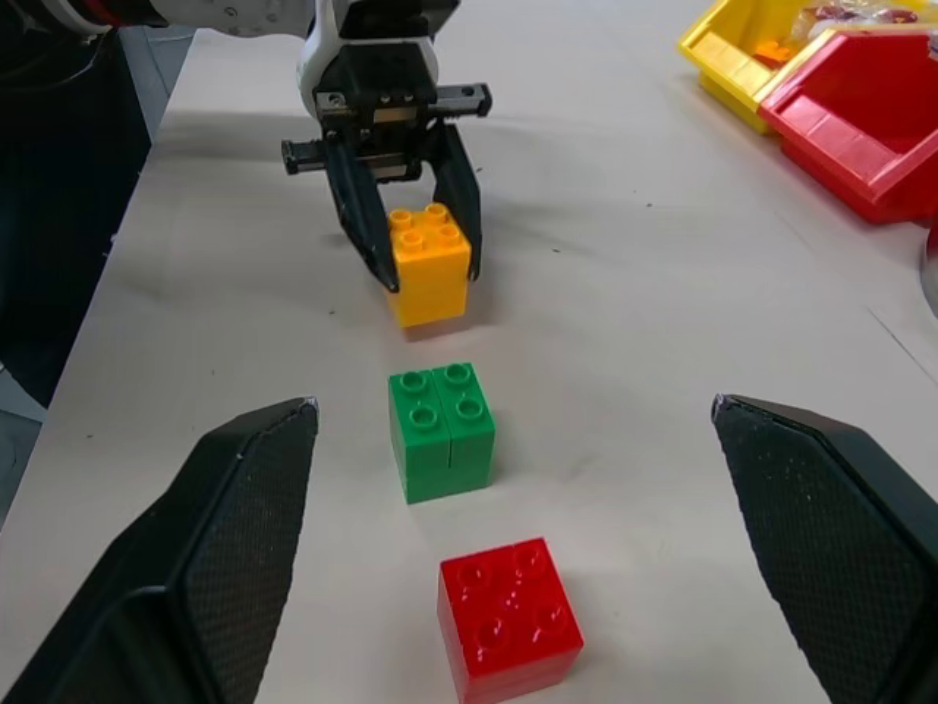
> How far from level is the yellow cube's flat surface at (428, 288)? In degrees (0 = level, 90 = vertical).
84 degrees
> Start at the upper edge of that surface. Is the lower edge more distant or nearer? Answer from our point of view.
More distant
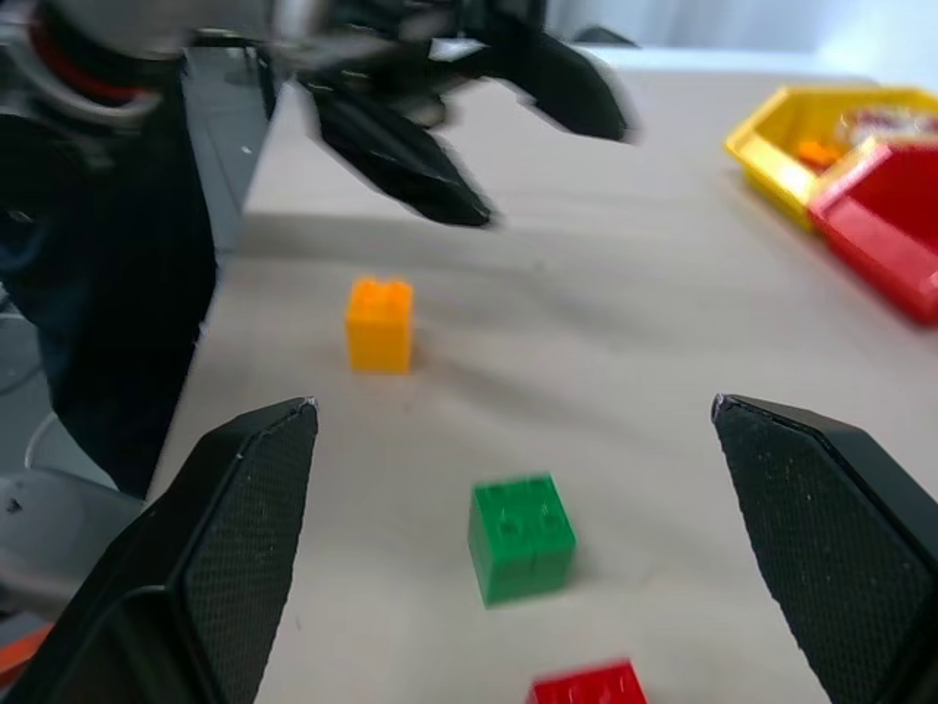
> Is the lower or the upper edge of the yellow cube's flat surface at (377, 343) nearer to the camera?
The upper edge
